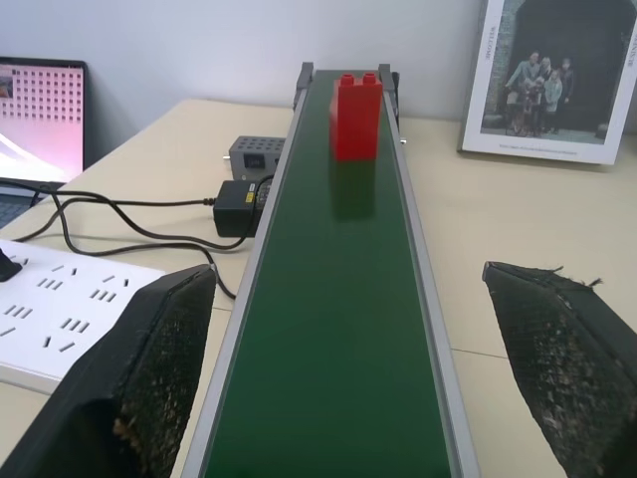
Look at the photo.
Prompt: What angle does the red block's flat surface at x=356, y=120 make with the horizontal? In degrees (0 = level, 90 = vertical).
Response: 90°.

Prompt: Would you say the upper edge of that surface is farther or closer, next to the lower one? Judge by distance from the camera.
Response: Closer.

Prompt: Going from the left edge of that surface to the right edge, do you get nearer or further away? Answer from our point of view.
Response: Further away.

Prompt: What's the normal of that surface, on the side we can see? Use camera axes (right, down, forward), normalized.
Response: (0.07, 0.61, -0.79)

